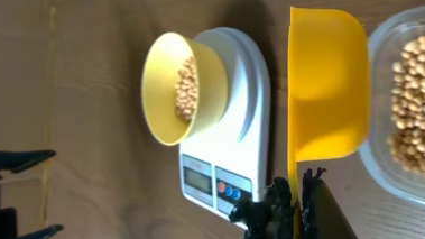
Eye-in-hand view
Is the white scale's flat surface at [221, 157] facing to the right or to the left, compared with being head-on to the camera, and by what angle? to the left by 55 degrees
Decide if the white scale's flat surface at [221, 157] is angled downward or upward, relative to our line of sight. downward
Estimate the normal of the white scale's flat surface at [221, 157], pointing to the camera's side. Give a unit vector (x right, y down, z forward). x=-0.81, y=0.16, z=-0.56
